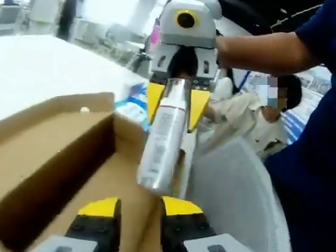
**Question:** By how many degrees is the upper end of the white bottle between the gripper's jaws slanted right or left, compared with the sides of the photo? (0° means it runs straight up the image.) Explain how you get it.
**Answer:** Ends: upper x=180, y=78; lower x=150, y=192
Result: 15 degrees right.

